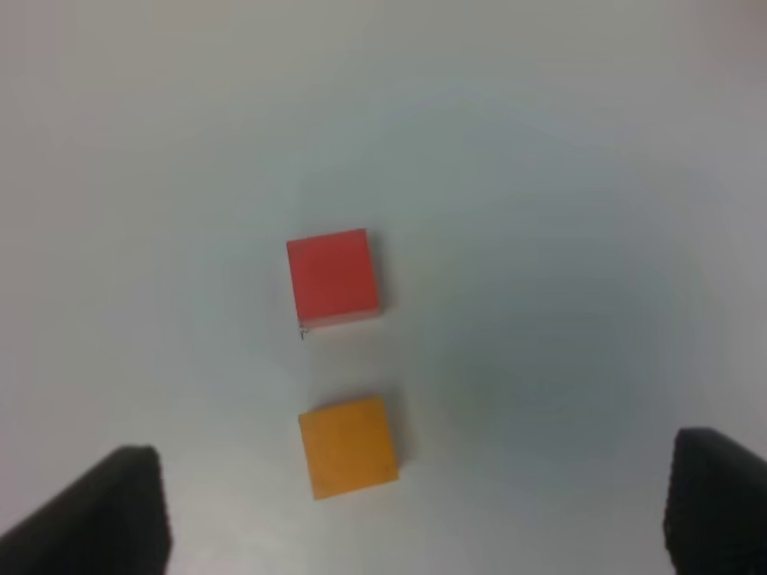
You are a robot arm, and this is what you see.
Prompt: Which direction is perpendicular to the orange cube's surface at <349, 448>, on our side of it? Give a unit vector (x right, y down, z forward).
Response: [0.07, -0.24, -0.97]

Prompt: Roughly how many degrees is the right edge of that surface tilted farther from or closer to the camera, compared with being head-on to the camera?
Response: 1 degree farther from the camera

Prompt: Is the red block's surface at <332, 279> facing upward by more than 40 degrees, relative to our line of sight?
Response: no

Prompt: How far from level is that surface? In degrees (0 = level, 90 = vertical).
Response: 1 degree

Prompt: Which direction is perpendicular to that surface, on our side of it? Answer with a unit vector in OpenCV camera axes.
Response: [0.04, -0.27, -0.96]

